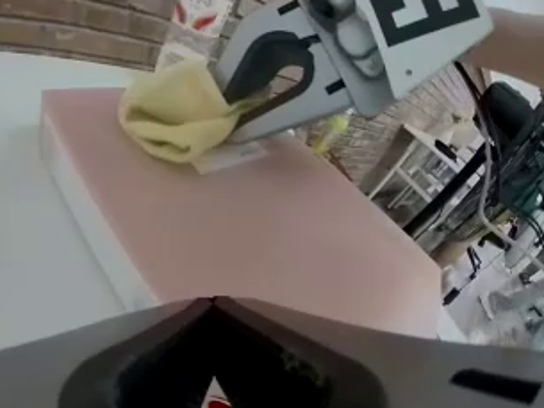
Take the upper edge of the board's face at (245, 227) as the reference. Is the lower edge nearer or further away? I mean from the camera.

Nearer

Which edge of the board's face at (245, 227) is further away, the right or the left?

The right edge

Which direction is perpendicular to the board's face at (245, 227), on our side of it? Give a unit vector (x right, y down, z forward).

x=0.50, y=-0.64, z=-0.58

